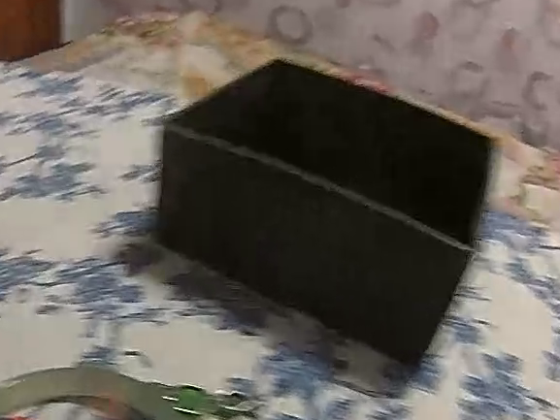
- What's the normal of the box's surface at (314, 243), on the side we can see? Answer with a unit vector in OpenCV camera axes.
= (-0.40, 0.42, -0.82)
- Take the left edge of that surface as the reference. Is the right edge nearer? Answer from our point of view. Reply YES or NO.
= YES
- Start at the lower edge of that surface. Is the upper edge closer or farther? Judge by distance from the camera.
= closer
